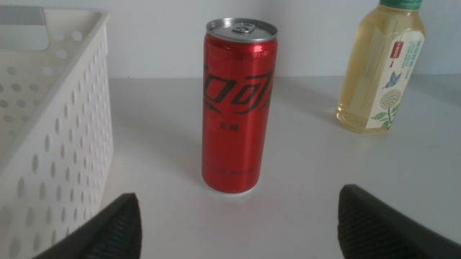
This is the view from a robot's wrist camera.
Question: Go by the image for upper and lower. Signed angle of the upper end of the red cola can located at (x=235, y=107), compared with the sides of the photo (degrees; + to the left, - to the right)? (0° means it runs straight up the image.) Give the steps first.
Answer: Ends: upper (x=240, y=18); lower (x=230, y=192)
Result: -3

